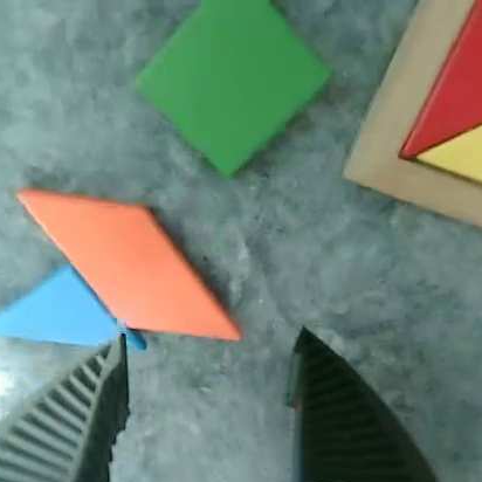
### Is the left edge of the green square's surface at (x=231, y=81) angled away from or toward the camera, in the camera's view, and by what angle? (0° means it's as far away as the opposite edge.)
Toward by 5°

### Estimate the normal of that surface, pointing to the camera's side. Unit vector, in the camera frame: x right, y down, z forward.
(0.10, 0.34, -0.93)

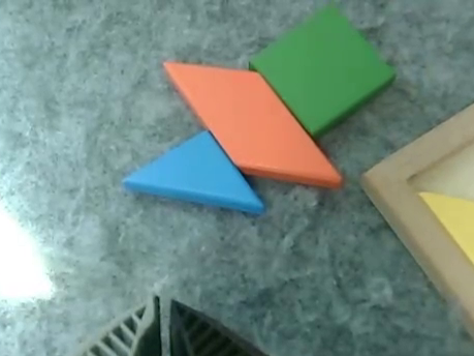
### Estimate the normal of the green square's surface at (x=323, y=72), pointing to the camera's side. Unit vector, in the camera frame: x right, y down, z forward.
(0.03, -0.30, -0.95)

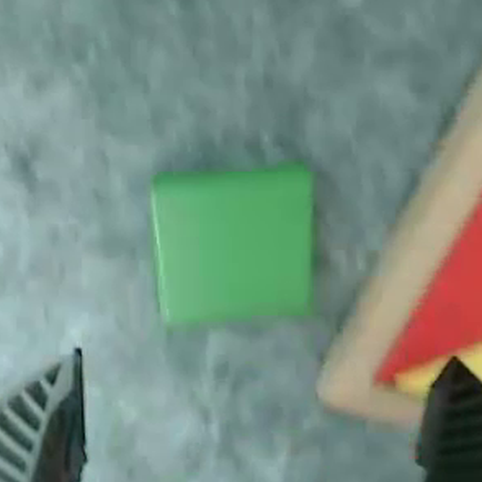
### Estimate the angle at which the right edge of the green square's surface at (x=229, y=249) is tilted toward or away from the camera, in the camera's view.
Away by 7°

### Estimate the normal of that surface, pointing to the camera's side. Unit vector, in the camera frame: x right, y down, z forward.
(0.12, 0.47, -0.87)

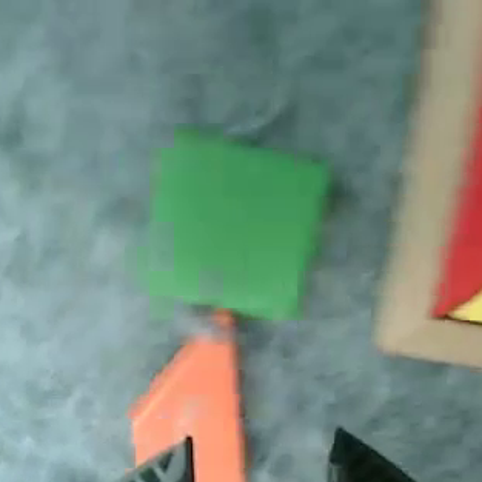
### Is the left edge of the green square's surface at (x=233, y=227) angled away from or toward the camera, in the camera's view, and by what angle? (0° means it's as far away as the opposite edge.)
Away by 5°

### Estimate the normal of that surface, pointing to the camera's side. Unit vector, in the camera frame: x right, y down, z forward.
(-0.08, 0.13, -0.99)

